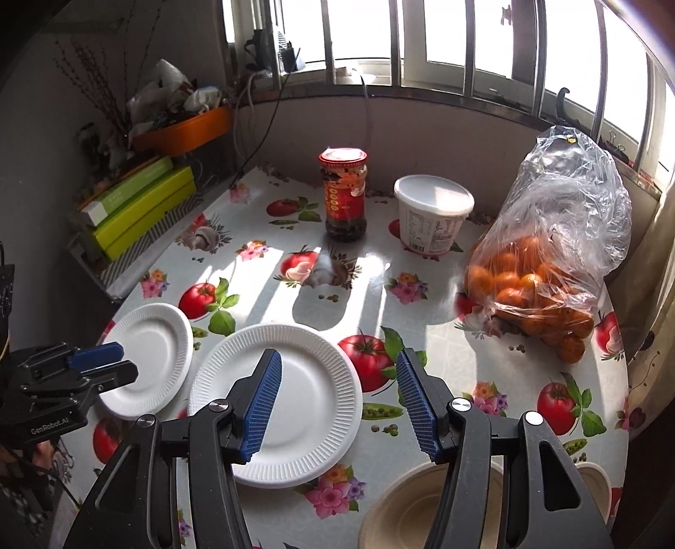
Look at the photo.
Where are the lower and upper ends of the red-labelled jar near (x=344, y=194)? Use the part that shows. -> (x=345, y=242) and (x=342, y=148)
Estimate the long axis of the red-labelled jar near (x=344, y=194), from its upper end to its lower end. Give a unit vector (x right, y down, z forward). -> x=0.04, y=0.73, z=0.69
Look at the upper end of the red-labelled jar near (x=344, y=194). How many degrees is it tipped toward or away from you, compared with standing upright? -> 1 deg away from me.
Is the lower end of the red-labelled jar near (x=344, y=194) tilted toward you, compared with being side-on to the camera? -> No.
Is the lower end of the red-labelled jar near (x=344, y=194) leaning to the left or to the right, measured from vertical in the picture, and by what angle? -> 1 deg to the right.
